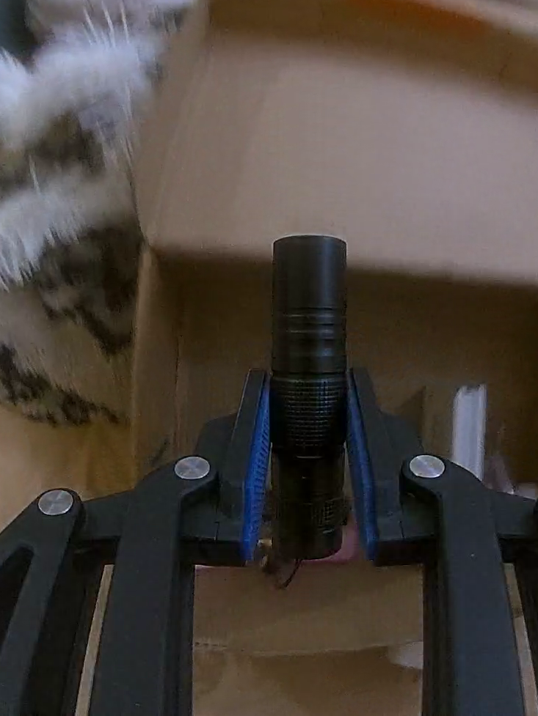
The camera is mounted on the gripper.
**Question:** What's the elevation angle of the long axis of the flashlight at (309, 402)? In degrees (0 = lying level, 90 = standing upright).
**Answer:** 24 deg

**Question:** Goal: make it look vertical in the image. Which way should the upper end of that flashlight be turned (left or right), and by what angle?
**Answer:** 0 deg

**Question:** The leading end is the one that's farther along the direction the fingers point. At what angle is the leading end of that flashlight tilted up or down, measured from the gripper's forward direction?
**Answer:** up by 67 deg

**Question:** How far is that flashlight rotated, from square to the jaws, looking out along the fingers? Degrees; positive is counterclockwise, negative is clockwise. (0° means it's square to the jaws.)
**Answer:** 1

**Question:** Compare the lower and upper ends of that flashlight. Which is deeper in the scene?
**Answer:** lower

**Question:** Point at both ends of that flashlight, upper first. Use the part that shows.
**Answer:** (308, 235) and (310, 568)

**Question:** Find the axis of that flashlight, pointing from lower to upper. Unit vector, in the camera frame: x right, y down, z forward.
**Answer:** x=0.00, y=-1.00, z=-0.07

